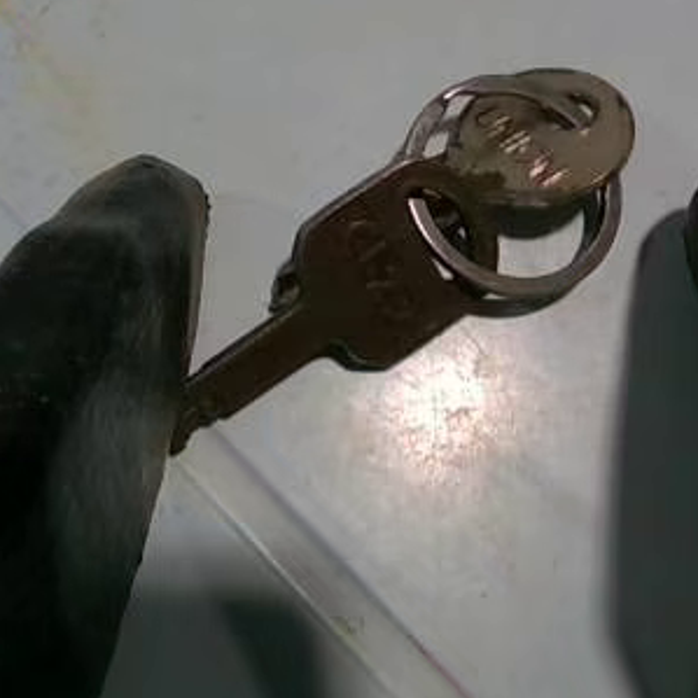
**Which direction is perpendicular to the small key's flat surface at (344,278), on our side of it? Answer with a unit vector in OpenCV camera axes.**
x=0.09, y=-0.02, z=-1.00

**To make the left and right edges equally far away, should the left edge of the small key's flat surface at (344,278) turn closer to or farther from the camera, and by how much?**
turn it farther from the camera by 5 degrees

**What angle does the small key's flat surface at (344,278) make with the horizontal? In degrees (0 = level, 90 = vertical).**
12 degrees

